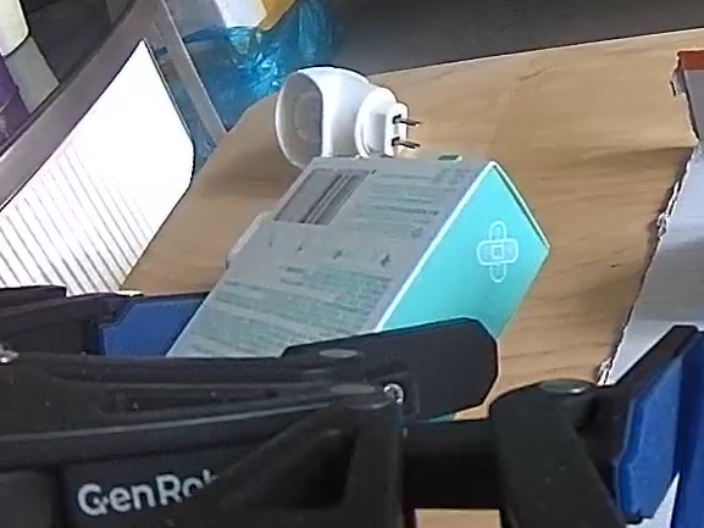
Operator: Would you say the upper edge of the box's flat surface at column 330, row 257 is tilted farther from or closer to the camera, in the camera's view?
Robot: Farther
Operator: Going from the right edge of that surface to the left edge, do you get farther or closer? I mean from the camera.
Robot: Farther
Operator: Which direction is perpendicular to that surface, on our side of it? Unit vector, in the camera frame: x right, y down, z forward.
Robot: (-0.55, -0.64, -0.53)
